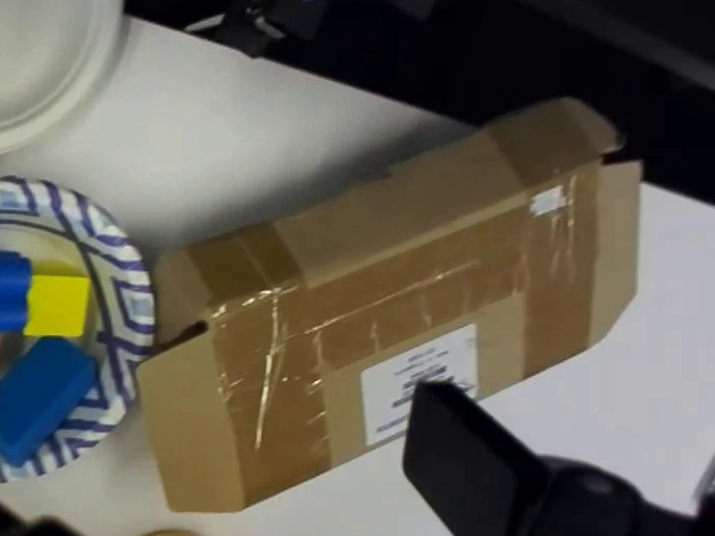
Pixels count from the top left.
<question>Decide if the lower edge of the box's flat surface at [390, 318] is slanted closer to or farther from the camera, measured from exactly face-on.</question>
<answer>farther</answer>
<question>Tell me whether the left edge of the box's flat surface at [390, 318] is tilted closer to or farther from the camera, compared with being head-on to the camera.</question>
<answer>closer</answer>
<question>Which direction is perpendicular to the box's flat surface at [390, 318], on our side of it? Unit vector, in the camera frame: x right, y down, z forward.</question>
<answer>(0.63, 0.26, -0.73)</answer>
